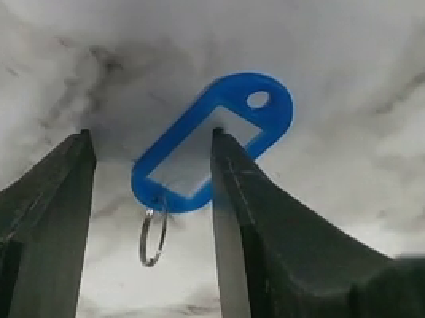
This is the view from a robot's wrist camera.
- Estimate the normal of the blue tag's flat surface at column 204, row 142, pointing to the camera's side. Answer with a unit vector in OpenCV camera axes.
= [0.07, 0.69, -0.72]
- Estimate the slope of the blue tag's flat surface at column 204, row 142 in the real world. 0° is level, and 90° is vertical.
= 0 degrees
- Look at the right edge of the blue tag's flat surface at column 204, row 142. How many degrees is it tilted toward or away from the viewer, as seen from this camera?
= 4 degrees away from the viewer
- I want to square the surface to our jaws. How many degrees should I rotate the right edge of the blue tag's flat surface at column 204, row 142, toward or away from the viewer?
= Turn it 1 degree toward the viewer
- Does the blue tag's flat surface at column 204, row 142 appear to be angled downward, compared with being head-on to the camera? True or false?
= True
